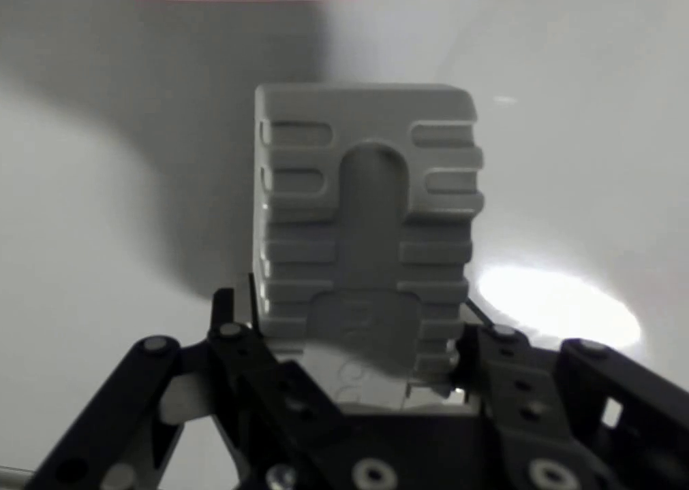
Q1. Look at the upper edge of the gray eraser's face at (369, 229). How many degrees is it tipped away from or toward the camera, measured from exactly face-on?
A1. toward by 9 deg

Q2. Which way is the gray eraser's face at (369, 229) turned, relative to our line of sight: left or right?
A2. right

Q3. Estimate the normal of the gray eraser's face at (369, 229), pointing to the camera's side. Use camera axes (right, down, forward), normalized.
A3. [0.22, 0.19, -0.96]

